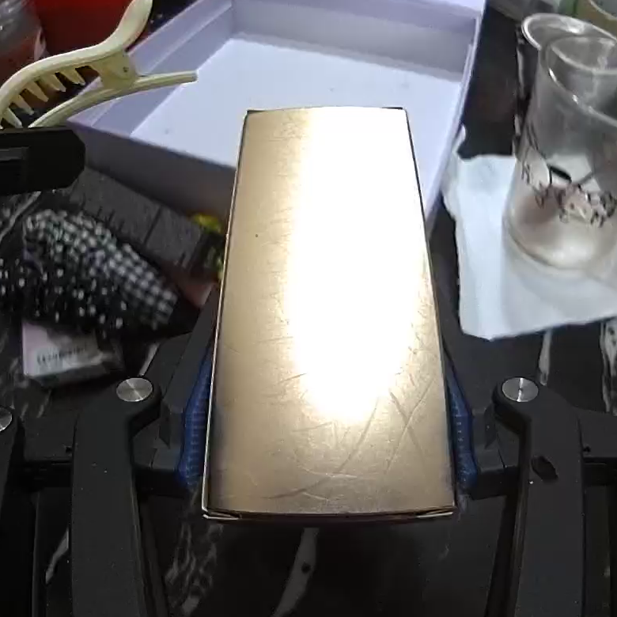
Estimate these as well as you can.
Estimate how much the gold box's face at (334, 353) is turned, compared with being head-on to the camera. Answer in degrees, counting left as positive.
0
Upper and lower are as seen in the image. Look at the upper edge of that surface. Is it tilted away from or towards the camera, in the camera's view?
Away from the camera.
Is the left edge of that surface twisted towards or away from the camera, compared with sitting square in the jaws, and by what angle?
1° away from the camera.
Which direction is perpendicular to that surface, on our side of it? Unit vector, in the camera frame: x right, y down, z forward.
(-0.05, -0.42, -0.91)
